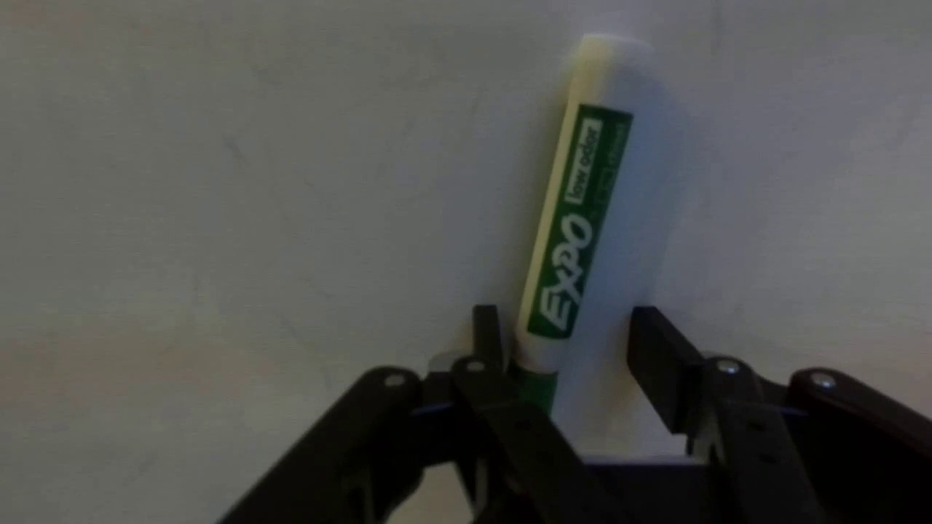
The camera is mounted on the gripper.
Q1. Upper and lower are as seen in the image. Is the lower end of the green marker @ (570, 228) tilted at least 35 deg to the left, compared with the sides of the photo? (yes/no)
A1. No.

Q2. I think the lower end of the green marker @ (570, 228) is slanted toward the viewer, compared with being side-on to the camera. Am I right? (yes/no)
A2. No.

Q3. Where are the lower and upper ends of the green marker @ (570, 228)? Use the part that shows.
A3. (526, 406) and (617, 37)

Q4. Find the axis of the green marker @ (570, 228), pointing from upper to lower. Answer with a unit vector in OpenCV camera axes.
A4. x=-0.19, y=0.95, z=0.24

